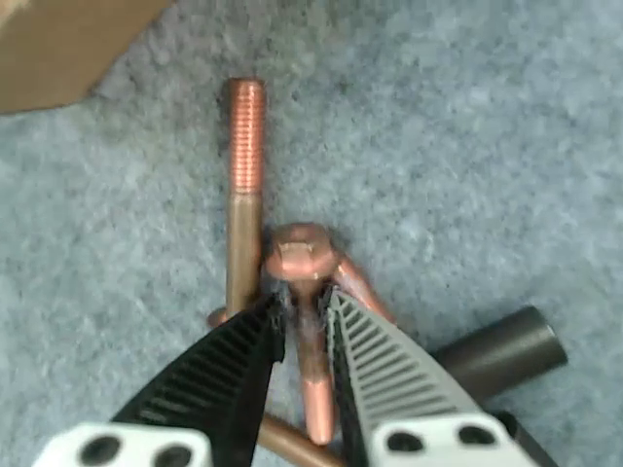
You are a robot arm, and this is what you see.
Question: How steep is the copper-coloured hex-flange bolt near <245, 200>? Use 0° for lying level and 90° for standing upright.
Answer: 2 degrees.

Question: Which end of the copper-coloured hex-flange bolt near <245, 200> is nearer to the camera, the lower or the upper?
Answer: Upper.

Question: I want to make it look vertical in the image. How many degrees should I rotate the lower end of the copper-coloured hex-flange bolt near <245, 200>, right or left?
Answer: Turn it 2 degrees right.

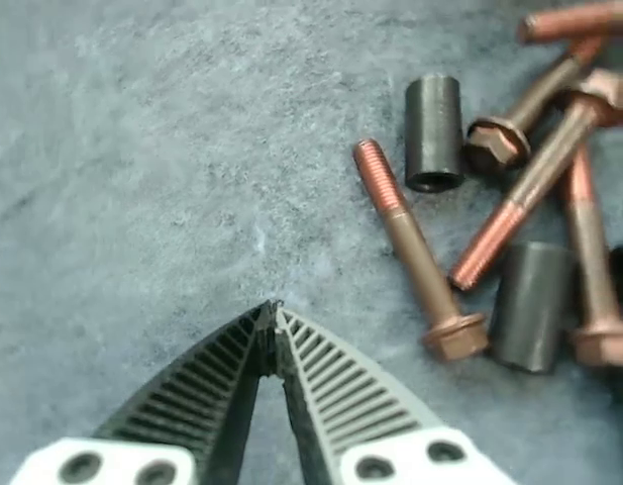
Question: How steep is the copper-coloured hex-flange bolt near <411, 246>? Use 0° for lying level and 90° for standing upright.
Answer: 4 degrees.

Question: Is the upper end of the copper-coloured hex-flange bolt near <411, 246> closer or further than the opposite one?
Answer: Further.

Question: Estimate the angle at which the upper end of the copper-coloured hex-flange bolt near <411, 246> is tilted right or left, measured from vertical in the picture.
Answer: 26 degrees left.

